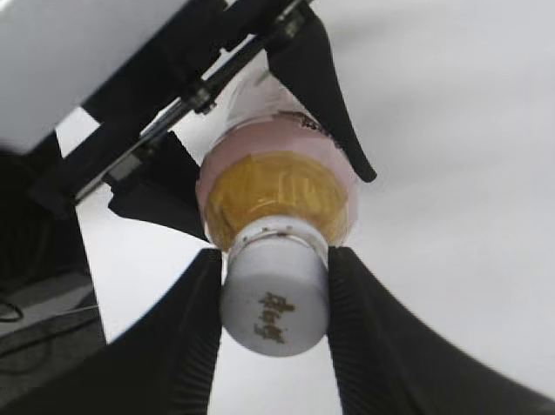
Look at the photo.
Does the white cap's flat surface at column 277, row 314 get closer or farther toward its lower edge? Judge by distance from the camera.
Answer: Farther.
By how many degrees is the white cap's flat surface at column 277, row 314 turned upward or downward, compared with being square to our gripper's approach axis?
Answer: Down by 1 degree.
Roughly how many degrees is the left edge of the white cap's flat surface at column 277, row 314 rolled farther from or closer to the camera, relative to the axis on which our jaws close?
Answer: Farther by 6 degrees.
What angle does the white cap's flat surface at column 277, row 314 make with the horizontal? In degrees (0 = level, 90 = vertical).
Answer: 24 degrees.
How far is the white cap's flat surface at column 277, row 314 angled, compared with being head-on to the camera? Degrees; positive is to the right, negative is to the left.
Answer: -6
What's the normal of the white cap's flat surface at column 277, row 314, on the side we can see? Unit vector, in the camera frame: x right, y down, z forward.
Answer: x=-0.08, y=0.47, z=-0.88
